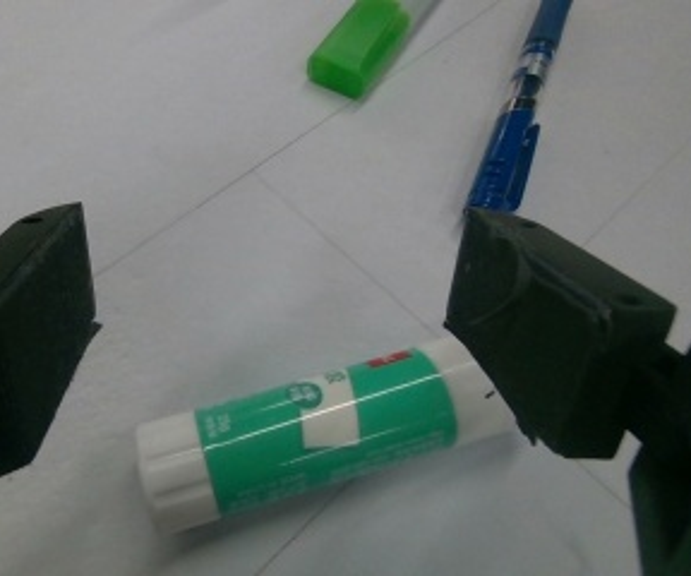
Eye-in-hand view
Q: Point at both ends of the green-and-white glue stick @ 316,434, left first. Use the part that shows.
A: 142,486 and 496,379
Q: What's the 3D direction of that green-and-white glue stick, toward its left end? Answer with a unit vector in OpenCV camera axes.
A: (-0.92, 0.25, -0.30)
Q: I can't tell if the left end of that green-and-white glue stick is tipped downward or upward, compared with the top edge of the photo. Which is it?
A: downward
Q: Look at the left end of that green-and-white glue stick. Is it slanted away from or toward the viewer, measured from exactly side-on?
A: toward the viewer
